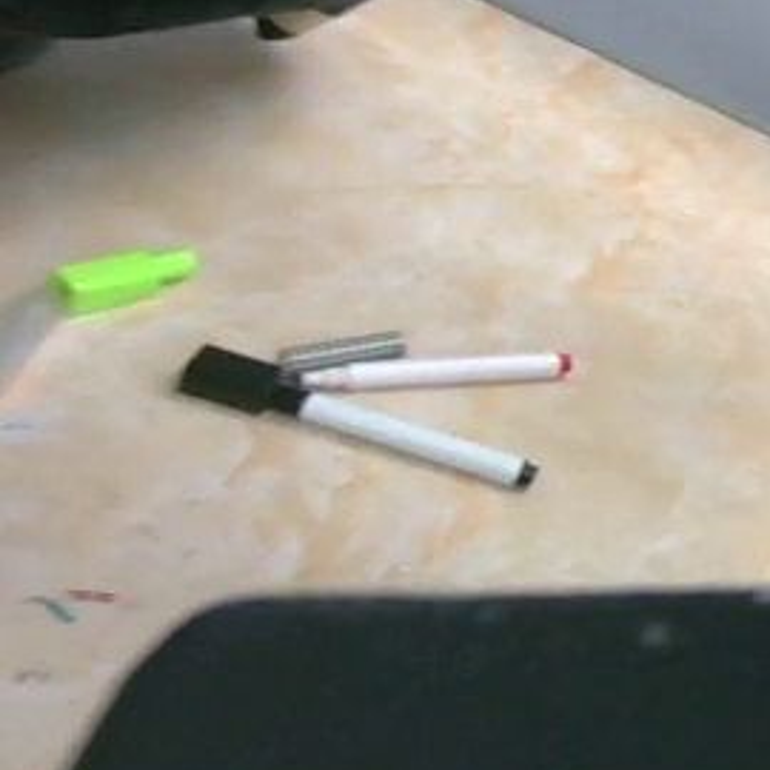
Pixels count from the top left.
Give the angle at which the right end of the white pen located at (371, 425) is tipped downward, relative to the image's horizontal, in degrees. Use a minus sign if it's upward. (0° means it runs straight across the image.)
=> 18
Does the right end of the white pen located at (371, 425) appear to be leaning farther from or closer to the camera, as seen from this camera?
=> Closer.
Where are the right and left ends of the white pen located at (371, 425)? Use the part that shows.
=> (534, 478) and (186, 366)
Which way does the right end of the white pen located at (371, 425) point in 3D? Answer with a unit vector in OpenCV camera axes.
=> x=0.91, y=0.39, z=-0.15
